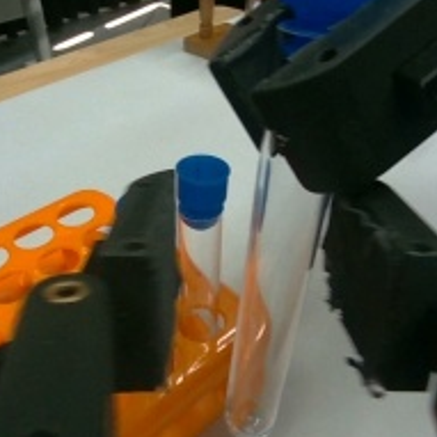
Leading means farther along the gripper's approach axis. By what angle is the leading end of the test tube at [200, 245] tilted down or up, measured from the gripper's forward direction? 71° down
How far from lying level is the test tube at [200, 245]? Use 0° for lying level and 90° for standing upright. 89°
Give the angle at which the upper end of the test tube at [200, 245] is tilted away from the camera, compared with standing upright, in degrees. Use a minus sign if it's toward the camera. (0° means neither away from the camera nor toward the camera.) 1
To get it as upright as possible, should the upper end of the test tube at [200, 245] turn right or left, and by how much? Turn it 1° left
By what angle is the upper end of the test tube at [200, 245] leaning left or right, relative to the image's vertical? 0°
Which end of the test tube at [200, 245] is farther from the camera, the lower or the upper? Lower
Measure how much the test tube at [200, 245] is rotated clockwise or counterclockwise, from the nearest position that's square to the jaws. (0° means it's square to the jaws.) 1° clockwise
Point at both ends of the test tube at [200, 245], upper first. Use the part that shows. [200, 154] and [200, 339]
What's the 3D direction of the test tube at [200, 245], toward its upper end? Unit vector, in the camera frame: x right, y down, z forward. x=0.02, y=-0.77, z=-0.63
